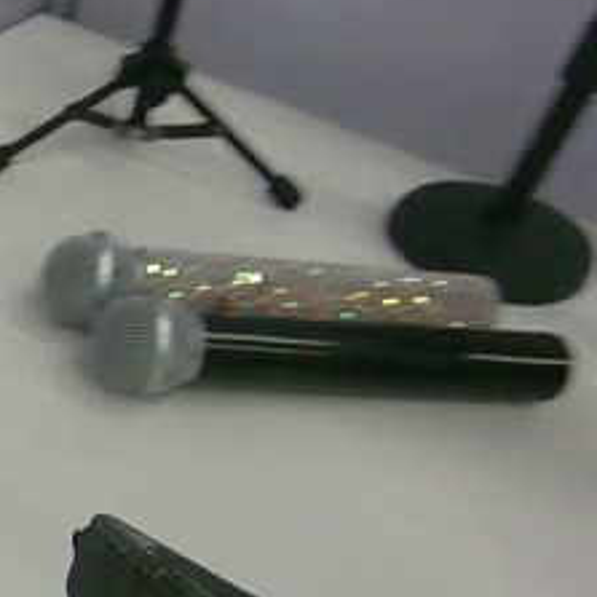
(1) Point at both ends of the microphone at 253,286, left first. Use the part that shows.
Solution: 42,265 and 500,310
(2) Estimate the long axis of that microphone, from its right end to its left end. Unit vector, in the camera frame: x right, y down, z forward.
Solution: x=-0.90, y=-0.12, z=-0.43
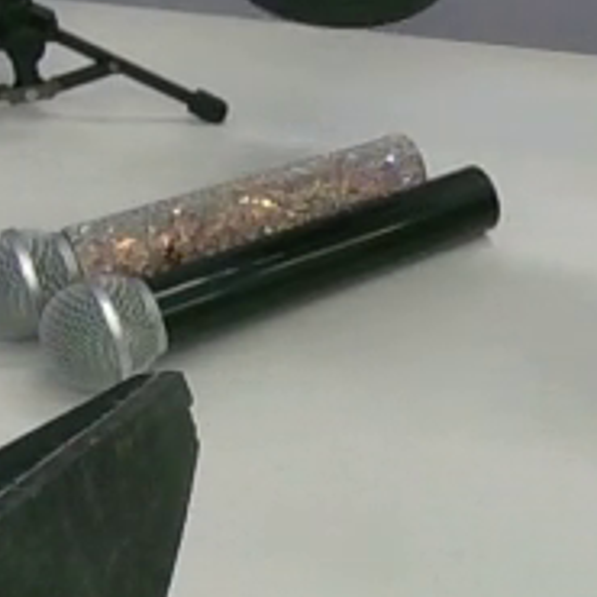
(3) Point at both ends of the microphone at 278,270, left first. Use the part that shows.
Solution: 46,353 and 495,193
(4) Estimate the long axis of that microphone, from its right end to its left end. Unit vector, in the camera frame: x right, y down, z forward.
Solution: x=-0.86, y=0.32, z=-0.40
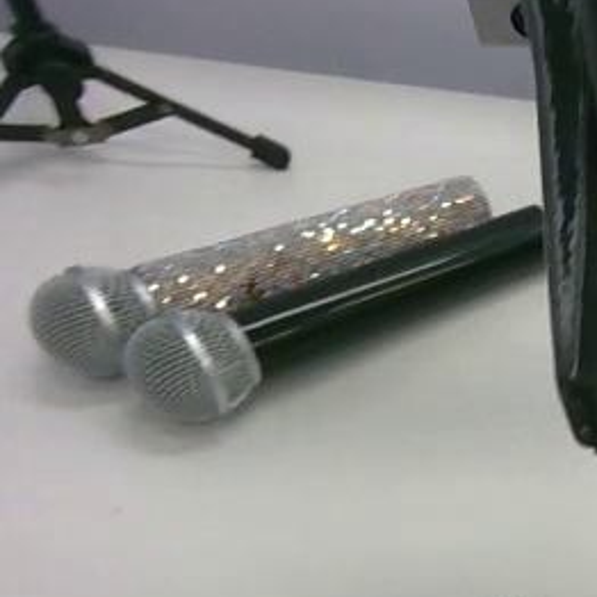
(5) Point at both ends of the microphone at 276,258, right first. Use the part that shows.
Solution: 485,197 and 30,329
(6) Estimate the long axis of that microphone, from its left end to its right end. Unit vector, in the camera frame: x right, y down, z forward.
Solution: x=0.89, y=-0.35, z=0.30
